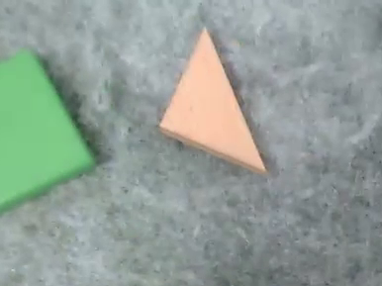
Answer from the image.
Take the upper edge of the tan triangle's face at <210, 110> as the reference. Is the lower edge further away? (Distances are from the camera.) No
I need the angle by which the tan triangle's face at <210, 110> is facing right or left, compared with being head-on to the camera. Right by 3°
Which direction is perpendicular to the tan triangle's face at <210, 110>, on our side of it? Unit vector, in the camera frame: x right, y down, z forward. (0.00, -0.18, -0.98)
